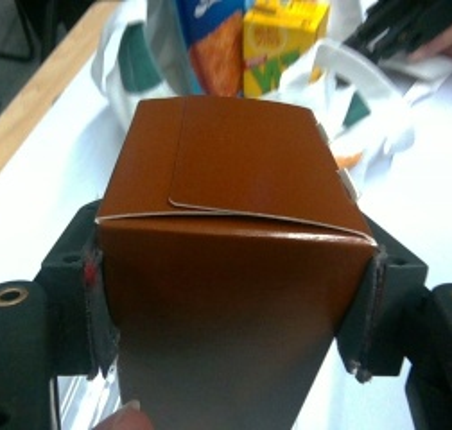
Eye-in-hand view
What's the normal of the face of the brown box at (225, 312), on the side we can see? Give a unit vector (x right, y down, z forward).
(0.05, 0.55, -0.83)

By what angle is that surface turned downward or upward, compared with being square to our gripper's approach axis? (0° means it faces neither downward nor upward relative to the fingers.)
downward by 15°

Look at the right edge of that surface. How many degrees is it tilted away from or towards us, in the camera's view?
away from us by 3°

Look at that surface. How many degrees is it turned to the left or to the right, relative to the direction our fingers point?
to the left by 3°

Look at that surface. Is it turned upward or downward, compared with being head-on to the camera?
downward

